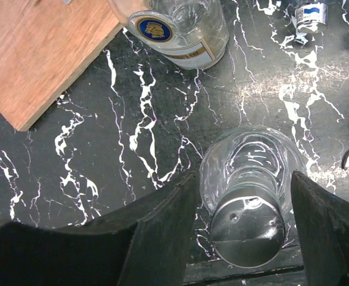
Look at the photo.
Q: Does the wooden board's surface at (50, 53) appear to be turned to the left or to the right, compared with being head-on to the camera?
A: Left
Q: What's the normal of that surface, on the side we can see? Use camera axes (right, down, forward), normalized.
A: (-0.32, 0.05, -0.95)
